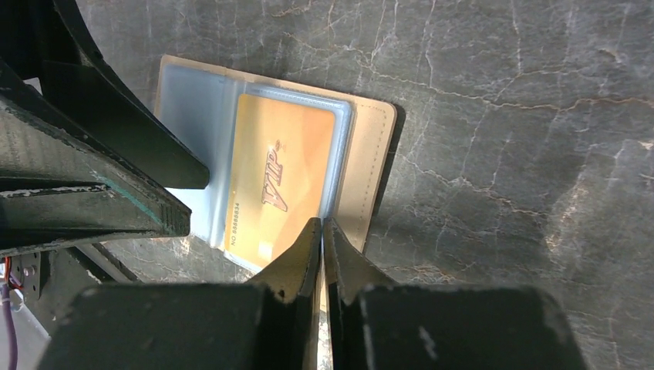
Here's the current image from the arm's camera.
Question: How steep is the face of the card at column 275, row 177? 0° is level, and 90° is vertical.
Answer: 2°

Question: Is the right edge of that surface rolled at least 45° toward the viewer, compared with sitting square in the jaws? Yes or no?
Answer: no

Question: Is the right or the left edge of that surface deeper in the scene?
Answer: left

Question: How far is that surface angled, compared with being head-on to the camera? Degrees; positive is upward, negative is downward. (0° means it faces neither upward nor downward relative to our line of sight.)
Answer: -7

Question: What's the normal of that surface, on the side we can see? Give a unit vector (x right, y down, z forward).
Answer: [-0.53, 0.11, -0.84]

